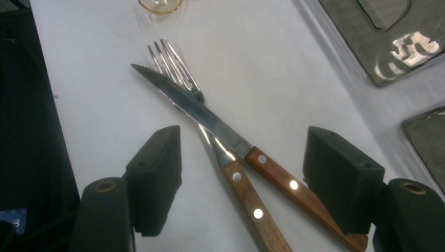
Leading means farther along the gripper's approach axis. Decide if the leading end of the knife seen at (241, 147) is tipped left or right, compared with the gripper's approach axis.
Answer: Left
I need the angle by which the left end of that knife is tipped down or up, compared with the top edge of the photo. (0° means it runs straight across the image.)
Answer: 39 degrees up
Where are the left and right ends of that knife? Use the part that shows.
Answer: (135, 60) and (366, 248)
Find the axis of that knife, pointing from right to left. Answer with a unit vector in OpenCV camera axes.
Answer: [-0.77, -0.62, 0.14]
